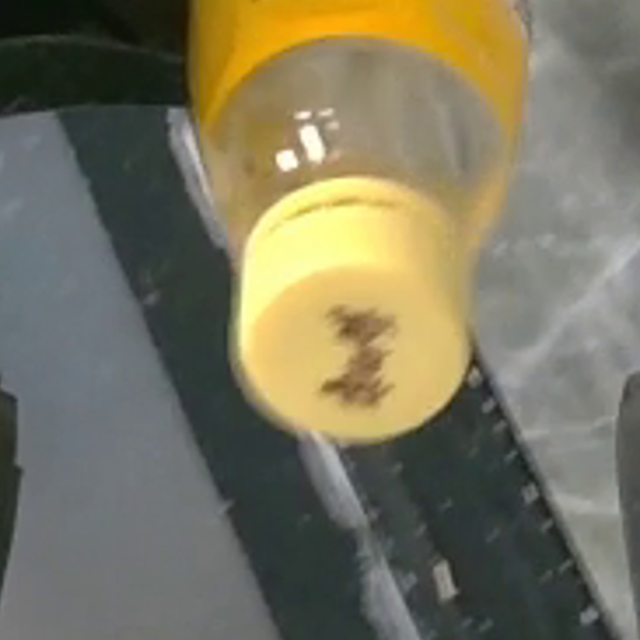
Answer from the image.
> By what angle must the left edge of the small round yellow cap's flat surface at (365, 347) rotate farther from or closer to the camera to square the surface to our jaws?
0 degrees.
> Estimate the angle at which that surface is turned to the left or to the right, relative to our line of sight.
1 degree left.
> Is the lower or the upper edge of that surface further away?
Lower.
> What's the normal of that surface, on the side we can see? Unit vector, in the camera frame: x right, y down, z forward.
[-0.04, 0.52, -0.85]
